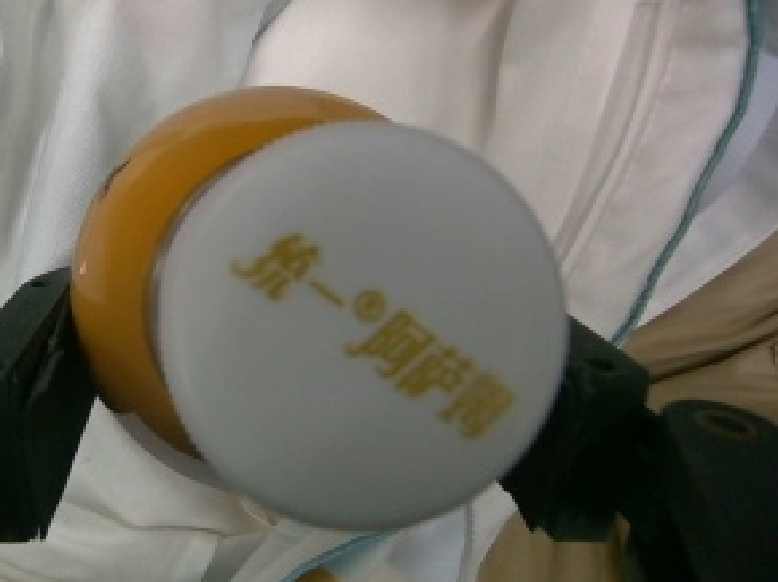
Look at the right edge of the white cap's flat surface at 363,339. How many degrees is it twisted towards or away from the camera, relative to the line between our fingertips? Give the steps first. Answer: Normal (right, down, forward): [0.35, 0.04, -0.94]
Line between the fingertips: [0.96, -0.01, 0.29]
Result: Away by 4 degrees
